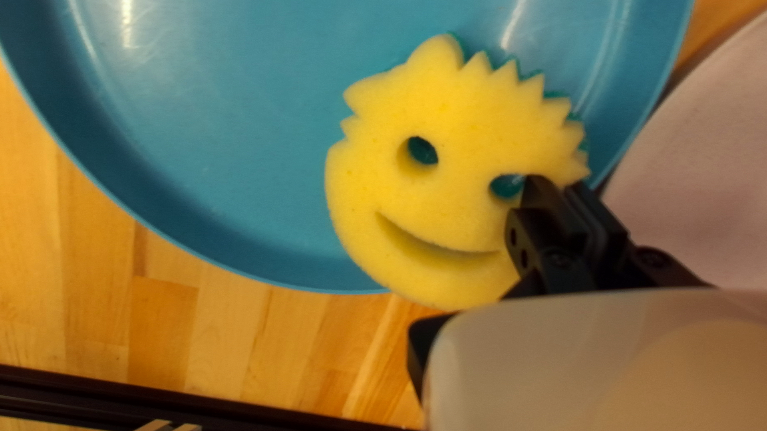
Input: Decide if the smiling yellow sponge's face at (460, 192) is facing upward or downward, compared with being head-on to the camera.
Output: down
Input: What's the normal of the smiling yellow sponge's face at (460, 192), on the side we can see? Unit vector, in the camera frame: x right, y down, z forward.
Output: [-0.21, 0.34, -0.92]
